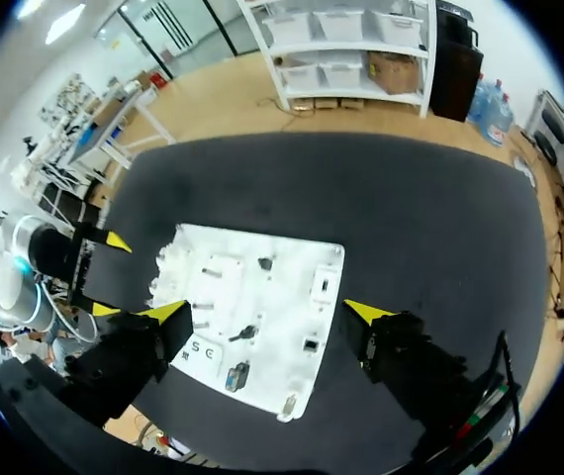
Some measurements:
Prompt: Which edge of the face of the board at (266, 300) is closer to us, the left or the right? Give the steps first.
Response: Normal (right, down, forward): (-0.25, -0.33, -0.91)
Result: The right edge

